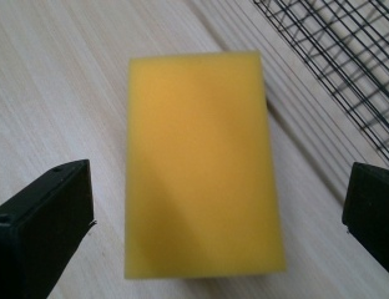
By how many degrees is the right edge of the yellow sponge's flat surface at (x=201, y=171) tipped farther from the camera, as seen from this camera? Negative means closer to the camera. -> 0
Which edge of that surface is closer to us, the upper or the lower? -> Lower
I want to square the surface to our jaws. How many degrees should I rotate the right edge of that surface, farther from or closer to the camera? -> Turn it 3 degrees farther from the camera
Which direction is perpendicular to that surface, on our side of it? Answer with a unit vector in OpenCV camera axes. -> x=-0.02, y=-0.23, z=-0.97
